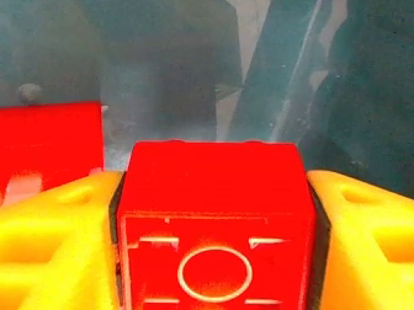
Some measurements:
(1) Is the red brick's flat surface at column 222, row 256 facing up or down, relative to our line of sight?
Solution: down
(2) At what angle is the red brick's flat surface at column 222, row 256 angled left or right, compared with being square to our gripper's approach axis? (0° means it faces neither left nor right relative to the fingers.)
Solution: right by 2 deg
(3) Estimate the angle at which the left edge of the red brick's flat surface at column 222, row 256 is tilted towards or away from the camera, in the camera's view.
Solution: towards the camera by 2 deg
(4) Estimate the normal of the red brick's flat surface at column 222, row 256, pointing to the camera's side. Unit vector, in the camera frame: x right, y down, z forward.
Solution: (0.01, 0.47, -0.88)
